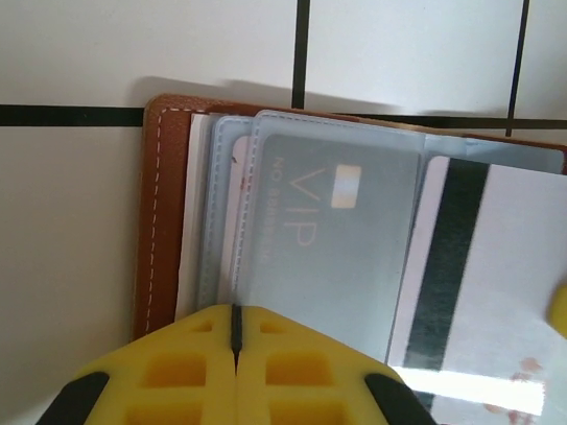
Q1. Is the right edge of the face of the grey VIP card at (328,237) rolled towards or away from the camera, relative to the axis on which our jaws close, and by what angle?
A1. Away from the camera by 28 degrees.

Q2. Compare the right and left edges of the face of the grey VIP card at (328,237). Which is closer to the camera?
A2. The left edge.

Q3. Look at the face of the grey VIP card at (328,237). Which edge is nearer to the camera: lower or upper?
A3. The upper edge.

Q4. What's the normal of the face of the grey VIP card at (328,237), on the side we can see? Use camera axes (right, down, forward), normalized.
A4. x=0.57, y=0.23, z=-0.79

